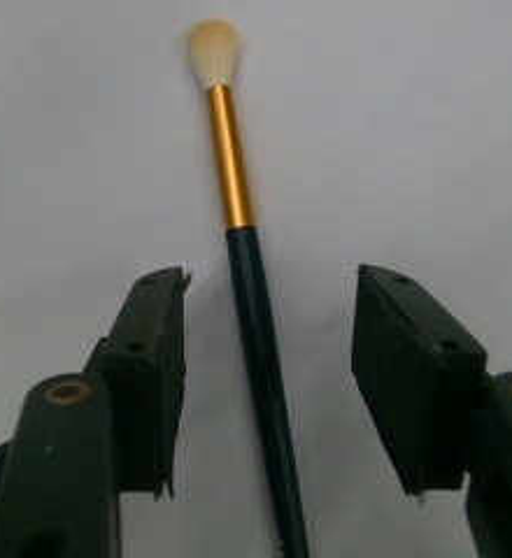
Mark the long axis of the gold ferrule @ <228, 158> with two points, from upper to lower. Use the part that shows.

<216, 86> and <240, 226>

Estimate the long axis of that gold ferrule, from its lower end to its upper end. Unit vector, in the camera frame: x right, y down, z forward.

x=-0.17, y=-0.98, z=0.06

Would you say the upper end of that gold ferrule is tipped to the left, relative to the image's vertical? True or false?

true

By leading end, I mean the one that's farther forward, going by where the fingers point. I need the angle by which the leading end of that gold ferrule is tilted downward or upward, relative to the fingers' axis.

68 degrees up

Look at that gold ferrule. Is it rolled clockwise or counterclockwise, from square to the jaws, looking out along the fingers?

CCW

